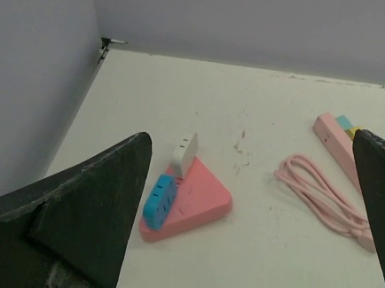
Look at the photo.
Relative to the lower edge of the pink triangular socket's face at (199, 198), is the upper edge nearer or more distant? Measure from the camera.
More distant
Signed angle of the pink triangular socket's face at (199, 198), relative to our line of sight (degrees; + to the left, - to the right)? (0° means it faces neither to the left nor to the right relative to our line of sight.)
7
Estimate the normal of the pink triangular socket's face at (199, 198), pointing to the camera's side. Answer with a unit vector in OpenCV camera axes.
x=-0.11, y=-0.62, z=-0.78
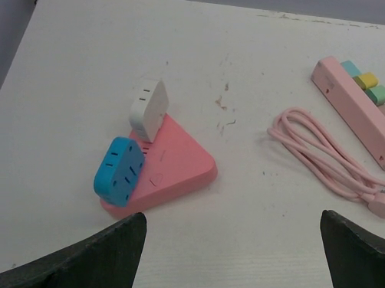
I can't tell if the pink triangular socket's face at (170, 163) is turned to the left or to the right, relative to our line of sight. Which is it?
To the left
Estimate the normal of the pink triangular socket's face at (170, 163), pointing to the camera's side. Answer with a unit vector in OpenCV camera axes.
x=-0.14, y=-0.53, z=-0.83
